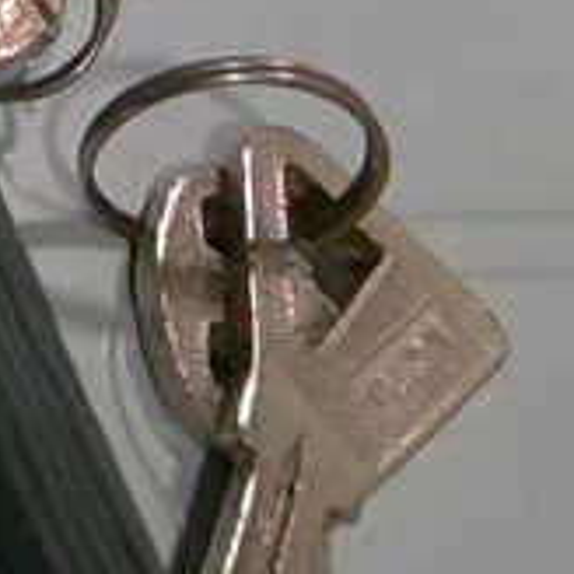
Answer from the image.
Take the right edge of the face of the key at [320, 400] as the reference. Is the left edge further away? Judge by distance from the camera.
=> No.
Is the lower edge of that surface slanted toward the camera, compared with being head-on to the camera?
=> Yes.
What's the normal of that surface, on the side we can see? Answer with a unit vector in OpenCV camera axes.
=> (0.41, -0.46, -0.78)
